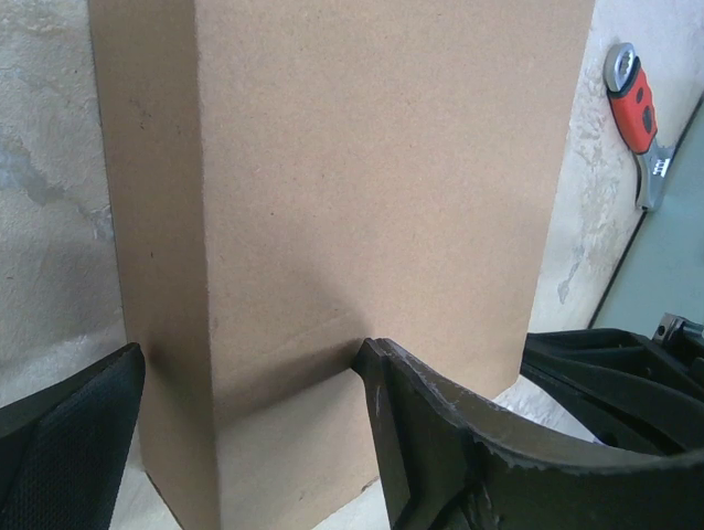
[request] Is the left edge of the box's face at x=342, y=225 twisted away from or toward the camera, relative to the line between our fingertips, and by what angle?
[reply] 37 degrees toward.
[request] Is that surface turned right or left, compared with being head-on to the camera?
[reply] Right.
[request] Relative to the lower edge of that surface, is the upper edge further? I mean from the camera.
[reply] No.
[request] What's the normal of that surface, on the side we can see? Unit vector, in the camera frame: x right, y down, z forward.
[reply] [0.71, 0.27, -0.65]
